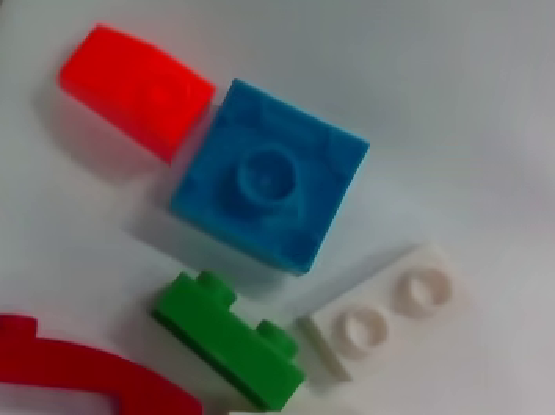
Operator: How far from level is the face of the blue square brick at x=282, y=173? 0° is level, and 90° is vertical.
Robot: 2 deg
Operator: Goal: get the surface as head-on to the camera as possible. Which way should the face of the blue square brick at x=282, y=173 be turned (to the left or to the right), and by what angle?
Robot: turn it 10 deg left
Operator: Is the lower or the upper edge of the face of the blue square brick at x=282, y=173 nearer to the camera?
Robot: lower
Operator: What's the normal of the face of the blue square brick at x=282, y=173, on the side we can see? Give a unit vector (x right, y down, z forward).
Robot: (0.16, -0.20, -0.97)
